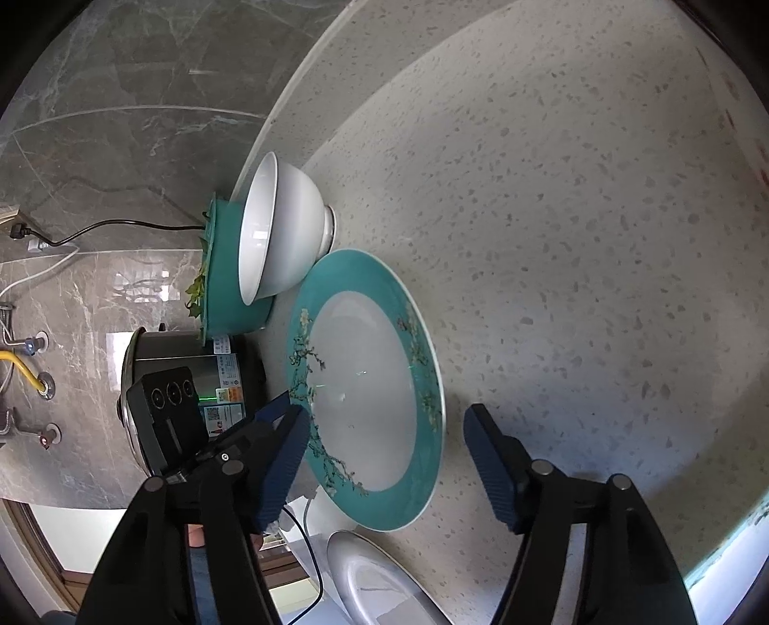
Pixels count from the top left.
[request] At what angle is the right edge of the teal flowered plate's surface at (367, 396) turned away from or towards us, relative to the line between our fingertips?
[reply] Towards us by 50 deg
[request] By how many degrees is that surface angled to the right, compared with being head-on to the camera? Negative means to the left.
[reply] -54
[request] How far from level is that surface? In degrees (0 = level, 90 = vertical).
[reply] 0 deg
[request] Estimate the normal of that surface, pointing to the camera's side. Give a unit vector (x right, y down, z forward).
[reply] x=-0.77, y=-0.03, z=-0.64
